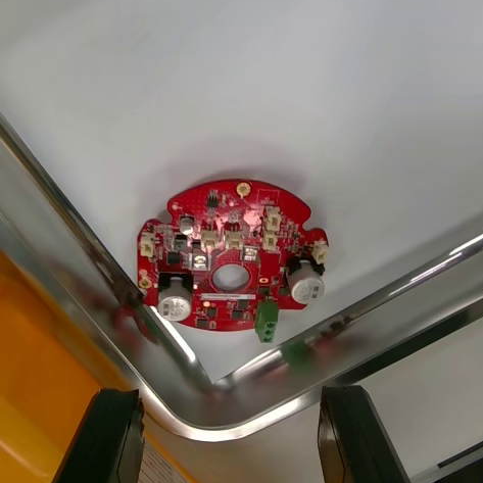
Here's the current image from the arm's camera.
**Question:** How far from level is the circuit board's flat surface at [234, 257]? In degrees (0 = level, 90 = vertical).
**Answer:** 10°

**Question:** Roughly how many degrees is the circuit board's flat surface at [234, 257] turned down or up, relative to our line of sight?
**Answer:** 37° down

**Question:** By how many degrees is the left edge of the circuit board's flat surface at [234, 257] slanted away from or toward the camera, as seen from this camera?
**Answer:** 7° toward

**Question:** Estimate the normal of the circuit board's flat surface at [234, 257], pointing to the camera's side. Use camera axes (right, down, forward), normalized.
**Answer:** (0.11, 0.57, -0.82)

